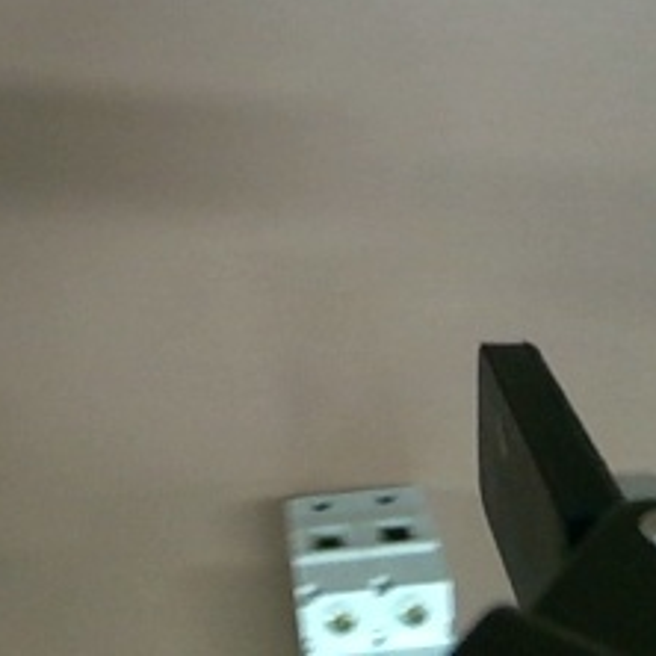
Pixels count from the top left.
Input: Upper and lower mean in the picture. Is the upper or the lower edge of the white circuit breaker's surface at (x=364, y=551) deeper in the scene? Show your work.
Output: Normal (right, down, forward): x=-0.07, y=-0.91, z=-0.40
Result: Upper.
